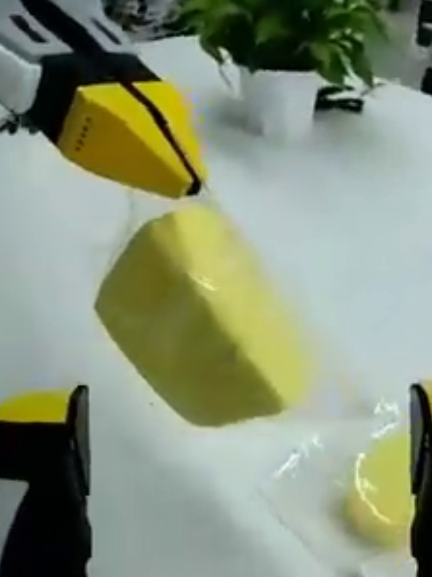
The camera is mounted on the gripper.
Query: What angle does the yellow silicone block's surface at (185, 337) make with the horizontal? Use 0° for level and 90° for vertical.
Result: 71 degrees.
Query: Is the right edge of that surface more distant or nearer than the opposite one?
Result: Nearer.
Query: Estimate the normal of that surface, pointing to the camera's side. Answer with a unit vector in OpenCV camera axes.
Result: x=-0.54, y=0.33, z=-0.78
